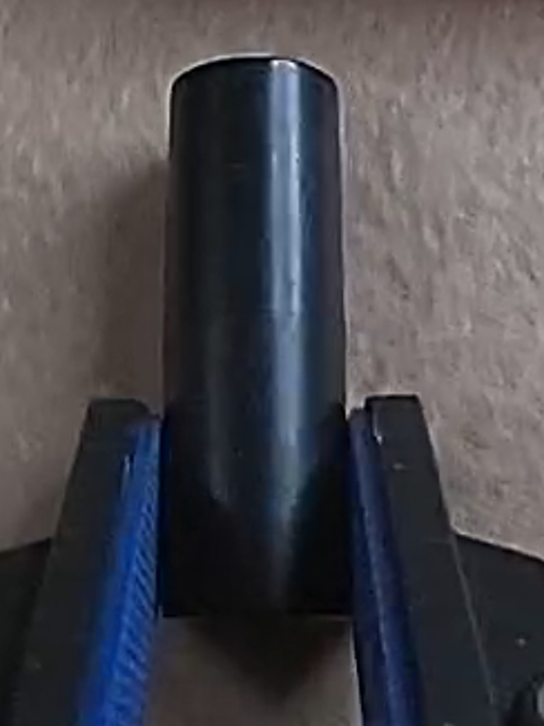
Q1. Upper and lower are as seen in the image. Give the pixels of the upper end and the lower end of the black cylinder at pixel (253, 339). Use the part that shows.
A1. (251, 58) and (255, 618)

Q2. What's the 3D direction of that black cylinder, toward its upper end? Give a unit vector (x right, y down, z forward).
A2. [-0.01, -0.97, 0.23]

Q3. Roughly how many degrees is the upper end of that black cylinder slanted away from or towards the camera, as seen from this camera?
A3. away by 15°

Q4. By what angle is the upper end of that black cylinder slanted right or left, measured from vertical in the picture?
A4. 0°

